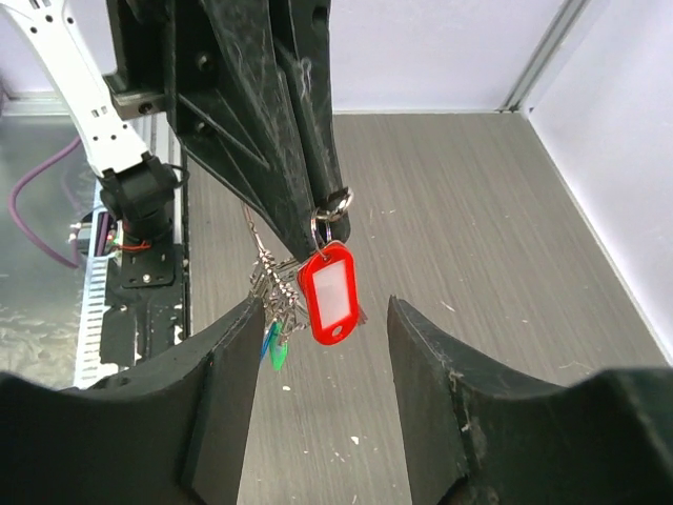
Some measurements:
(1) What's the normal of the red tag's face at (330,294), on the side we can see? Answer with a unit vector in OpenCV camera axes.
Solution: [0.56, 0.30, -0.77]
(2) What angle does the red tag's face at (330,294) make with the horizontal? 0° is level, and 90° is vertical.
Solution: 55 degrees.
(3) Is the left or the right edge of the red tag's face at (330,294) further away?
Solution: Right.
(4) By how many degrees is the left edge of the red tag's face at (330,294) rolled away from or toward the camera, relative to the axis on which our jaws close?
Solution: 34 degrees toward.
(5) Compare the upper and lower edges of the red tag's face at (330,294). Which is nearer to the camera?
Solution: Upper.
